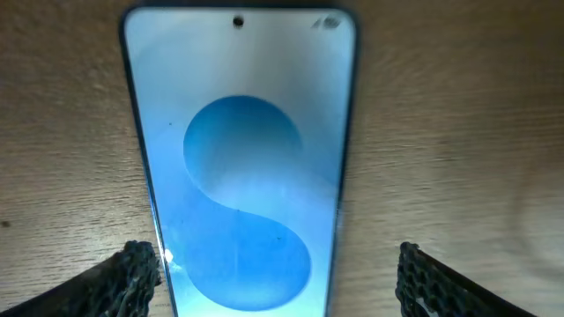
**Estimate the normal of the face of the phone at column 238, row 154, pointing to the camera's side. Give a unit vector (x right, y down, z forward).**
(0.02, 0.35, -0.94)

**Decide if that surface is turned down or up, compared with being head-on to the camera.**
Down.

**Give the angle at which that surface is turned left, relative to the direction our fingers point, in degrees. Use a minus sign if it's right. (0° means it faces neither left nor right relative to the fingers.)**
-2

